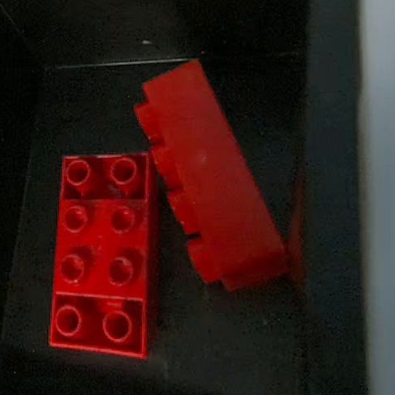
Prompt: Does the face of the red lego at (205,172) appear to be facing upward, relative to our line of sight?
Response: Yes.

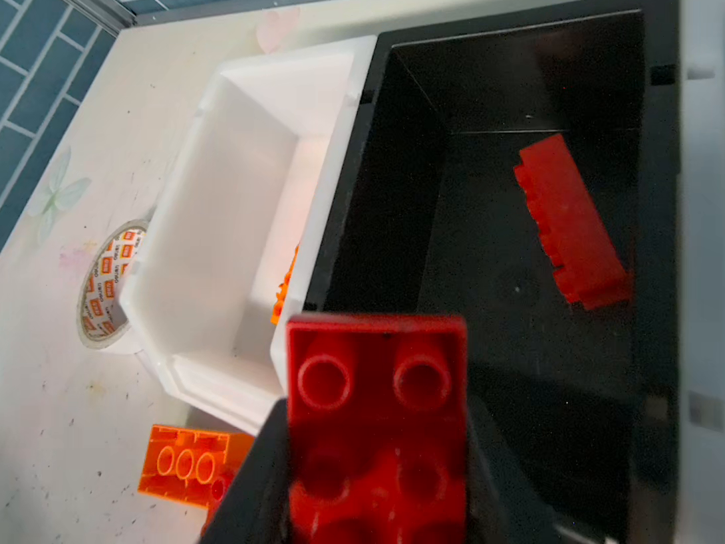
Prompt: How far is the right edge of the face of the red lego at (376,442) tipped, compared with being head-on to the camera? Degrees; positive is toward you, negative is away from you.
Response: 2

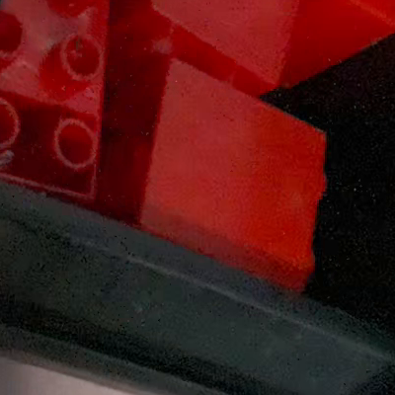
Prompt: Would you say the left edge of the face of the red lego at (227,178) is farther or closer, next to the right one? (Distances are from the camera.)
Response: Closer.

